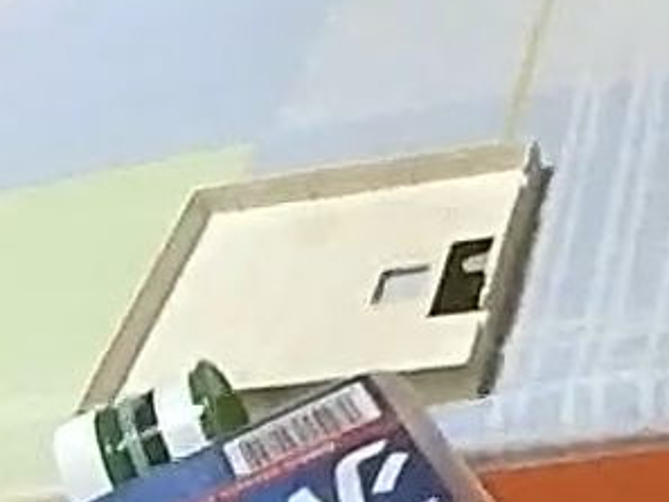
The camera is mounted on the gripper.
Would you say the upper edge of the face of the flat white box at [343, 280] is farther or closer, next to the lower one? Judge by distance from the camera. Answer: farther
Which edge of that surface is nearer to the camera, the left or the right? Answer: right
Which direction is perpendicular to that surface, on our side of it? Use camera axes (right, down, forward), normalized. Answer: x=-0.31, y=-0.81, z=-0.50
